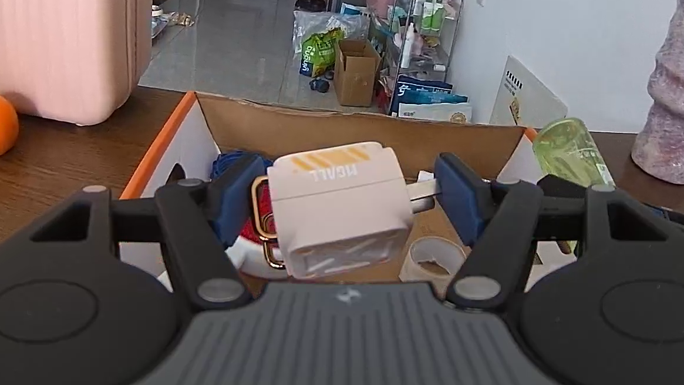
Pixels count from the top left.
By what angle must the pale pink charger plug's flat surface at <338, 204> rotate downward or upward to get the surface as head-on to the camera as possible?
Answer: turn it down by 18°
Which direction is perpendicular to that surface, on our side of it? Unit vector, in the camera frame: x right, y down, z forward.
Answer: [0.05, -0.34, -0.94]
